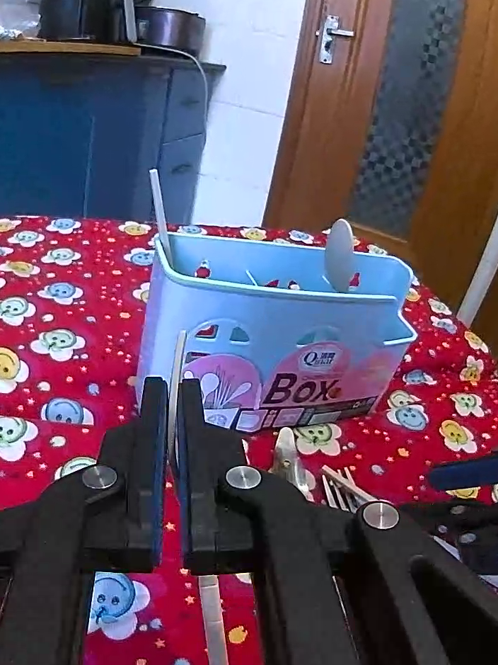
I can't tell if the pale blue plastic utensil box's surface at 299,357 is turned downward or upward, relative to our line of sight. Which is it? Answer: downward
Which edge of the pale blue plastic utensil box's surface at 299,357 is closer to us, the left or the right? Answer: the left edge
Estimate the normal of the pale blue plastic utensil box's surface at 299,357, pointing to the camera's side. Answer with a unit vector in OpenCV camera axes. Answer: [0.33, 0.58, -0.75]
